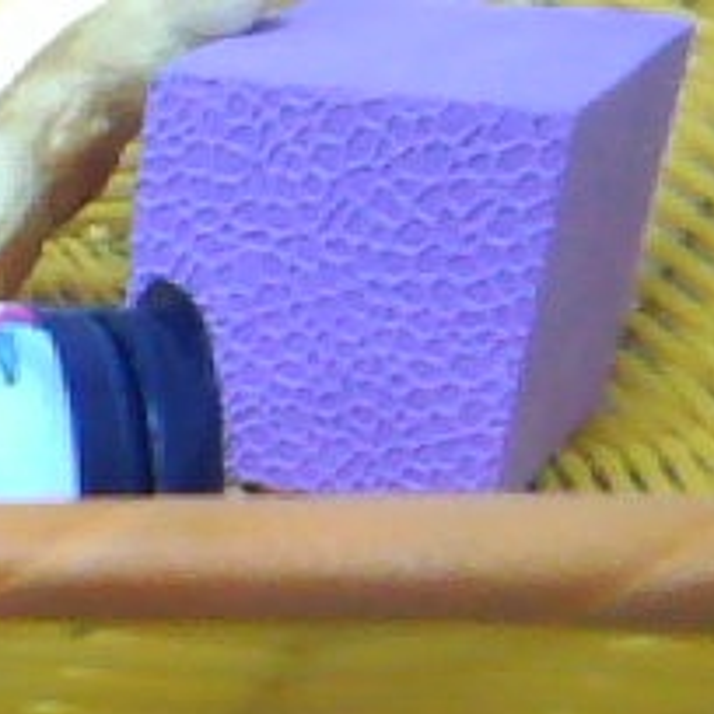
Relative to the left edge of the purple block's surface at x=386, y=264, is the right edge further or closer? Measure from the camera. closer
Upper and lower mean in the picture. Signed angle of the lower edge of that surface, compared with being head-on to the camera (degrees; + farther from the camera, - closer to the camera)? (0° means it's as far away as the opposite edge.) 14
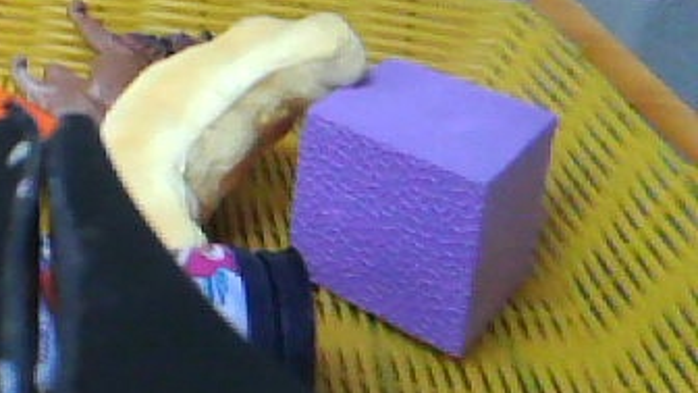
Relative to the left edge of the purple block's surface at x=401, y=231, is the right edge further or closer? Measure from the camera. closer
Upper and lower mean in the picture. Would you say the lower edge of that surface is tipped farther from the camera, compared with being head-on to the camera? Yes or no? yes
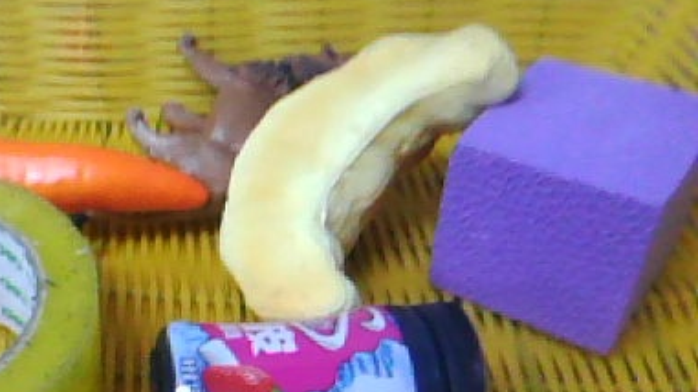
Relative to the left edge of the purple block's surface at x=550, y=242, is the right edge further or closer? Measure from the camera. closer
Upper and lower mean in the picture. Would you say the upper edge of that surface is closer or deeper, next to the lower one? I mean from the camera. closer
